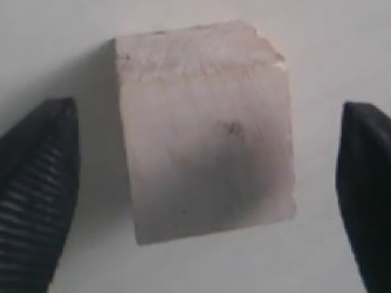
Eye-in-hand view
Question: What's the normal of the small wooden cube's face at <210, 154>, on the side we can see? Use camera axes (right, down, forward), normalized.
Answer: [0.13, 0.41, -0.90]

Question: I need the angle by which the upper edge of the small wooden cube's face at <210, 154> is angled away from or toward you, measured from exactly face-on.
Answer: toward me by 25°

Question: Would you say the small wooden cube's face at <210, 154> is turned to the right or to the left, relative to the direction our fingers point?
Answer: to the right

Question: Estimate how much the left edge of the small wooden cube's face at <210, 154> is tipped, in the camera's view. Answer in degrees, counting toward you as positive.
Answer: 10

